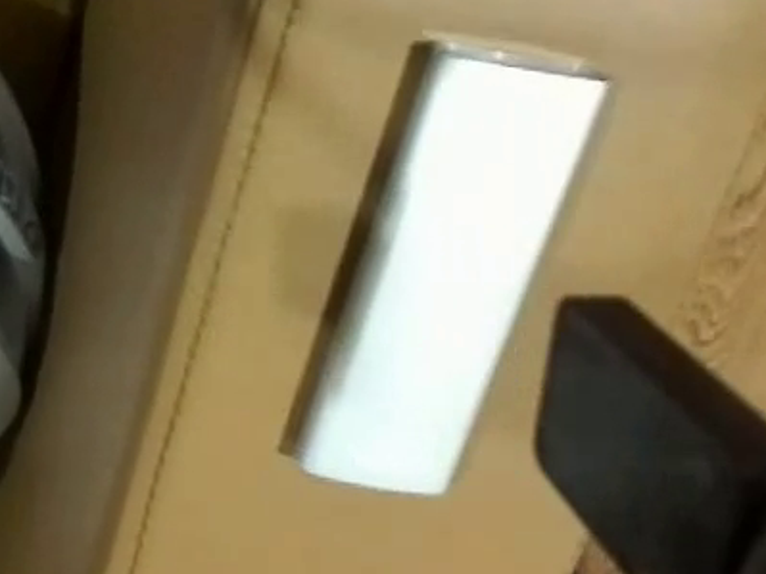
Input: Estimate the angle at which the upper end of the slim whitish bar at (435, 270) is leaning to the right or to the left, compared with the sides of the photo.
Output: To the right by 20 degrees
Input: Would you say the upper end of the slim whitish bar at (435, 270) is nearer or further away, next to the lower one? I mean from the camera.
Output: Nearer
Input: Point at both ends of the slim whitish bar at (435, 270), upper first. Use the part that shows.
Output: (517, 40) and (355, 494)
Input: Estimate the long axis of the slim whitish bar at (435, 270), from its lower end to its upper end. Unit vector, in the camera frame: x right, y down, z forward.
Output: x=0.29, y=-0.87, z=-0.39
